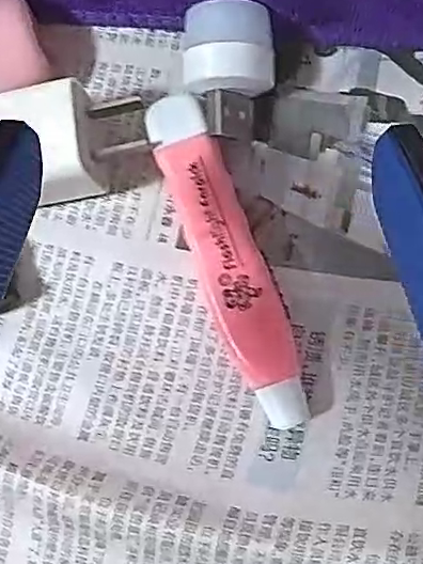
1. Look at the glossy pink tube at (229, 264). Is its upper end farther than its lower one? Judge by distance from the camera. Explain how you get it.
Ends: upper (168, 97); lower (293, 428)
Axis, lower to upper (right, down, forward): [-0.33, -0.93, 0.16]
Result: Yes.
